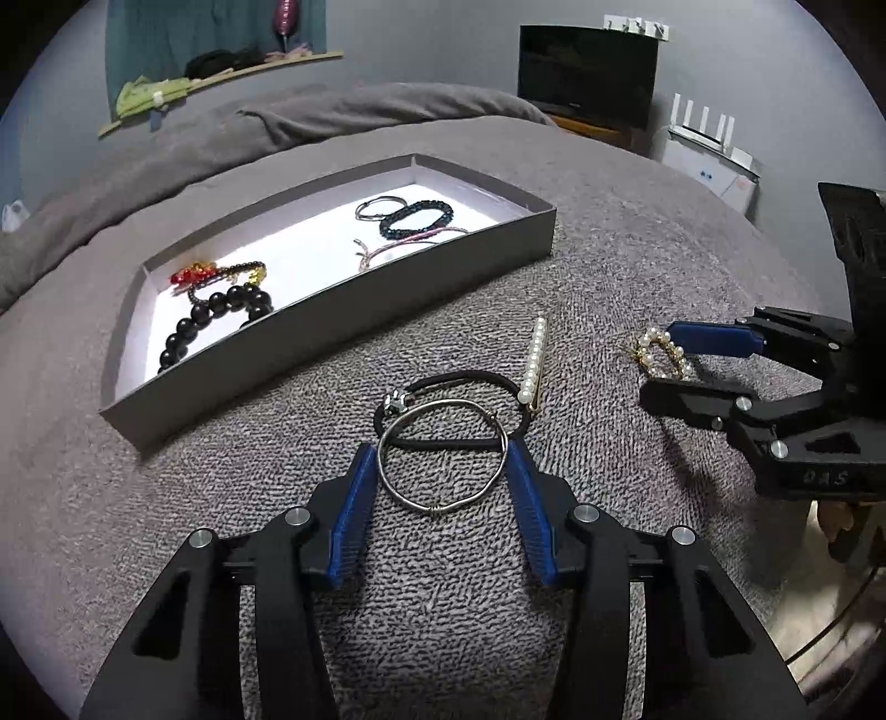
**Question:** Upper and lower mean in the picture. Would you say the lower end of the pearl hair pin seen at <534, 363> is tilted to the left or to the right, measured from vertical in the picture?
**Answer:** To the left

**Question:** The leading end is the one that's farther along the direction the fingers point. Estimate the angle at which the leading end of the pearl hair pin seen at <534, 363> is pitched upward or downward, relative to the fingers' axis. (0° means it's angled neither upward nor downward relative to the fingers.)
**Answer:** Upward by 30°

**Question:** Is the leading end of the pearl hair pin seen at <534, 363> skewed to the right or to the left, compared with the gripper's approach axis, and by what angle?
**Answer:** To the right by 21°

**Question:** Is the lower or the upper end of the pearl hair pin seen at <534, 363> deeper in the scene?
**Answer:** The upper end

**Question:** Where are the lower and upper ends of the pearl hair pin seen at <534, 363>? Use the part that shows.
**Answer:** <525, 411> and <542, 316>

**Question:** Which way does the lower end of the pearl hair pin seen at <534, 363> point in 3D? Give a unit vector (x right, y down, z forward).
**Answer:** x=-0.31, y=0.67, z=-0.68

